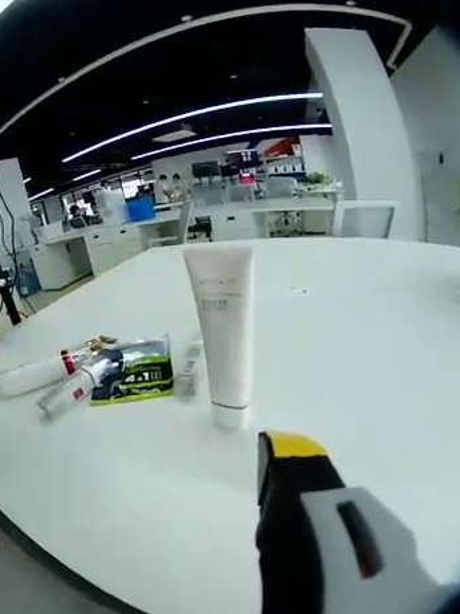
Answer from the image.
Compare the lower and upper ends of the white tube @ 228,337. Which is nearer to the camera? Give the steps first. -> Ends: lower 229,429; upper 219,245
Axis, upper to lower (right, down, forward): x=0.08, y=0.93, z=0.35
Result: the upper end
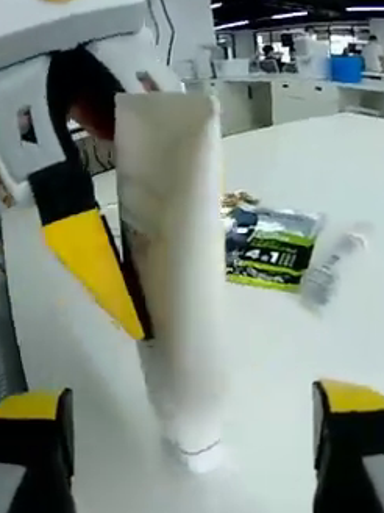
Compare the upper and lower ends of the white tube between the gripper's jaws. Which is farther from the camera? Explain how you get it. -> Ends: upper 160,90; lower 198,470
Axis, lower to upper (right, down, forward): x=-0.07, y=-0.91, z=-0.41
Result: the lower end
